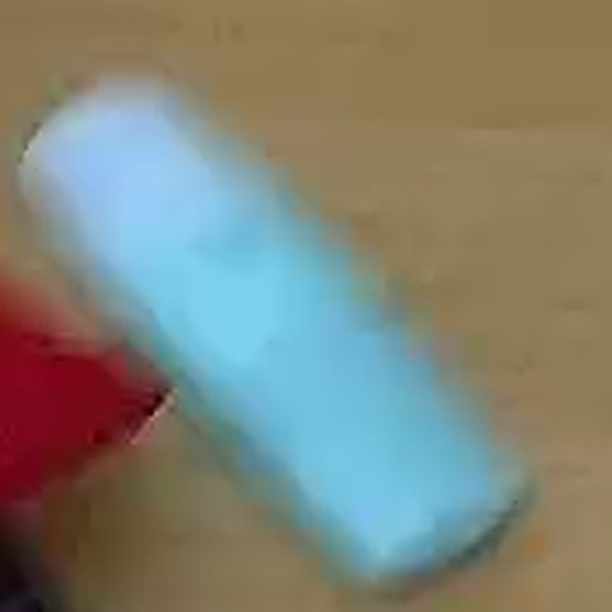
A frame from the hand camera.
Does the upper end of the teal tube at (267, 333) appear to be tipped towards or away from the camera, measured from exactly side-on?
Away.
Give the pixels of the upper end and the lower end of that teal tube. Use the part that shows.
(62, 102) and (467, 566)
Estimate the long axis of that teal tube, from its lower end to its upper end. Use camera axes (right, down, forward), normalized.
(-0.59, -0.64, 0.49)
